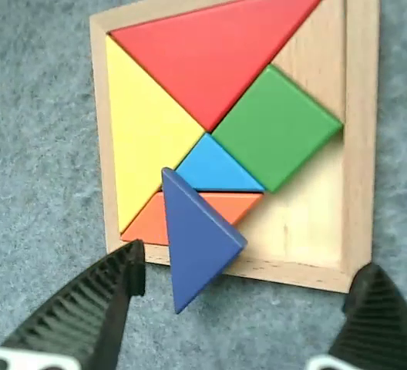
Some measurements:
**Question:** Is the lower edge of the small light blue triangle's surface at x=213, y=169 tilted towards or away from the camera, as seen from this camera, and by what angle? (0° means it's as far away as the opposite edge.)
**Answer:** 5° away

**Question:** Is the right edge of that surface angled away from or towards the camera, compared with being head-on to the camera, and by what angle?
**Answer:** 21° towards

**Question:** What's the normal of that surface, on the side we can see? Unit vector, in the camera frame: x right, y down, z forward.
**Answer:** x=-0.38, y=0.13, z=-0.92

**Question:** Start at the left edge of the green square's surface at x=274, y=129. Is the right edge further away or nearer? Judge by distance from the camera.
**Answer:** Nearer

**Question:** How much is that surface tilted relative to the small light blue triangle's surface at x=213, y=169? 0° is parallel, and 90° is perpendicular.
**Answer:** 1°

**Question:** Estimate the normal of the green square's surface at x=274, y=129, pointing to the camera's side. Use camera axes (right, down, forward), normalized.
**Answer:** x=-0.39, y=0.13, z=-0.91

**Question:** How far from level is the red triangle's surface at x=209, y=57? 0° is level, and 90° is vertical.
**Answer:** 1°

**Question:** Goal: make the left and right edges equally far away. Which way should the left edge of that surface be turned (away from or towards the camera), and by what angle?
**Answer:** Turn it 23° towards the camera

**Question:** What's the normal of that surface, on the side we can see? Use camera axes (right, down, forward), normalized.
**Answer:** x=-0.39, y=0.12, z=-0.91

